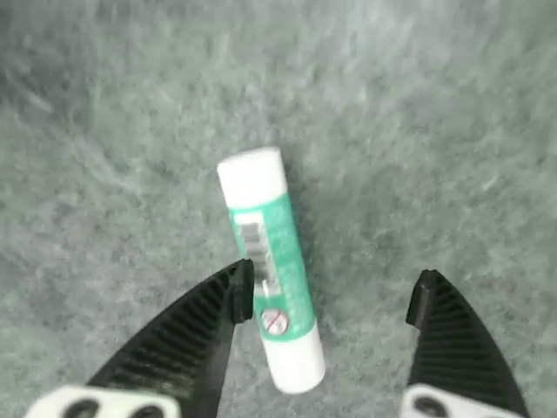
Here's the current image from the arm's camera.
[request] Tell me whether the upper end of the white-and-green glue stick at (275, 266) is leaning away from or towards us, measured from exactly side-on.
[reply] towards
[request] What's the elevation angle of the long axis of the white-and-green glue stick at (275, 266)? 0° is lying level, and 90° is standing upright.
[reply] 9°
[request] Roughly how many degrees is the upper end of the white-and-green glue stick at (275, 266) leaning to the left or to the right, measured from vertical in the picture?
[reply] left by 14°
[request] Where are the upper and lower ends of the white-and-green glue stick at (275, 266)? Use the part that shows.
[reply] (246, 151) and (306, 391)
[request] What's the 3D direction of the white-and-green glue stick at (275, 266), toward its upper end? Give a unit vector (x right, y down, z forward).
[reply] [-0.21, -0.90, -0.39]
